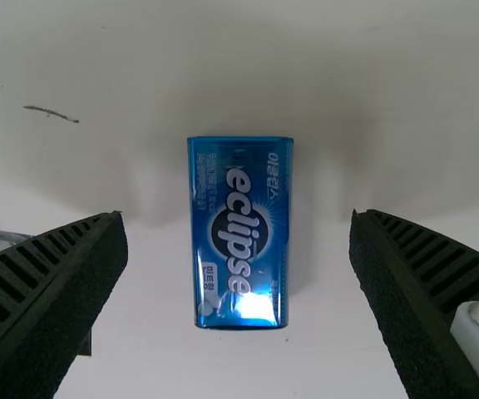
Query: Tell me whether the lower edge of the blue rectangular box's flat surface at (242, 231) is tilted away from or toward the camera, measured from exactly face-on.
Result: Away.
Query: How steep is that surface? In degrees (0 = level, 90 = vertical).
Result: 3°.
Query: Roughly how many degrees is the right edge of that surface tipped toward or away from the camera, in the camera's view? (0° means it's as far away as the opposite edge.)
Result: 3° toward.
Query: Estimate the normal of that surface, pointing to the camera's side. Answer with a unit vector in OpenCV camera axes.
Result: (-0.07, 0.18, -0.98)
